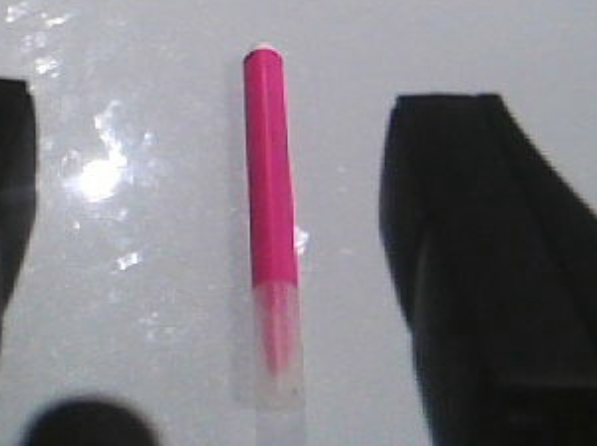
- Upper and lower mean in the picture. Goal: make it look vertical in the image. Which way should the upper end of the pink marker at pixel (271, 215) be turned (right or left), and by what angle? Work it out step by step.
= Ends: upper (262, 44); lower (281, 407)
Result: turn it right by 3°
